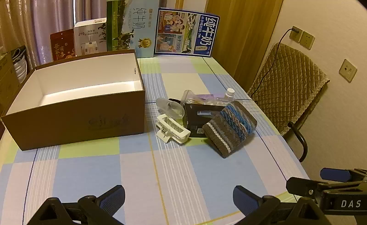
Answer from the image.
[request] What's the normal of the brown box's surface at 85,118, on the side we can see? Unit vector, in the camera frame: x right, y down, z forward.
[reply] (0.30, 0.64, -0.71)
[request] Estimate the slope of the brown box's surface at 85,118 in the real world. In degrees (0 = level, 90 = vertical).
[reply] 90 degrees
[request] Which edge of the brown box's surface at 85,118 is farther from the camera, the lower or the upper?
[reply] Lower
